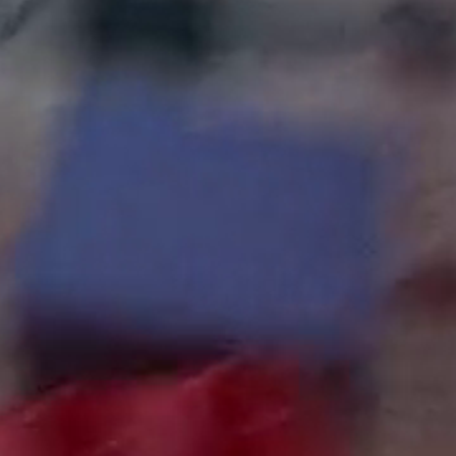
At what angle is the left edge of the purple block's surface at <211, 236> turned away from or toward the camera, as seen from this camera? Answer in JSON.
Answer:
{"direction": "toward", "degrees": 2}
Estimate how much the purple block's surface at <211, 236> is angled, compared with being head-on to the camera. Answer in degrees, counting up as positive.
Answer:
48
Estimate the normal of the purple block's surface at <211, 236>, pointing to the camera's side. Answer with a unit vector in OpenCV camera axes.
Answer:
x=0.03, y=-0.75, z=-0.66
